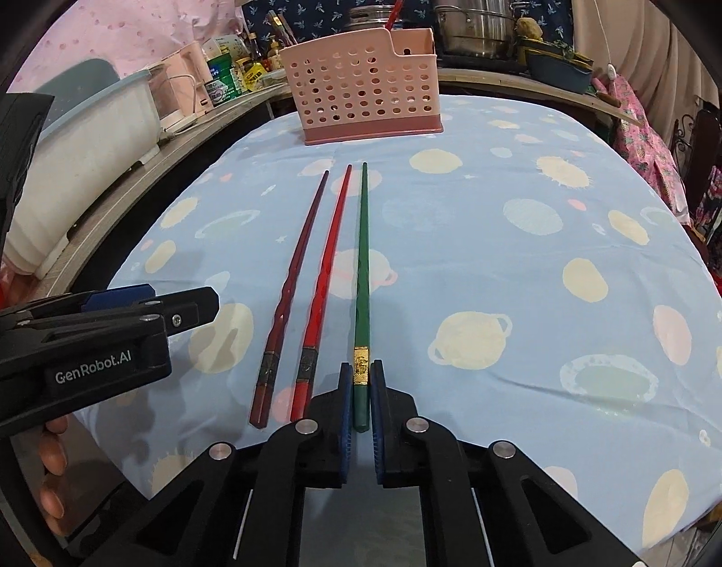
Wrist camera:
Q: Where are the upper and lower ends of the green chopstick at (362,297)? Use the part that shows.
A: (364,162) and (361,432)
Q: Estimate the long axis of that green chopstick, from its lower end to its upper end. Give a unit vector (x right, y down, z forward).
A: (0.01, -0.74, 0.67)
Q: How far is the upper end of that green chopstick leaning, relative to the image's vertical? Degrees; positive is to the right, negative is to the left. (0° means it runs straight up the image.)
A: 1
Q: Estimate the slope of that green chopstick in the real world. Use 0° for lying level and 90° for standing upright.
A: 1 degree
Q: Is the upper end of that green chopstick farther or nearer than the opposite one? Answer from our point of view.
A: Farther
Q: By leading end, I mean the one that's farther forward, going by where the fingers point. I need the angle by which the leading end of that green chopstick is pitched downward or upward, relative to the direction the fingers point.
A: Up by 37 degrees
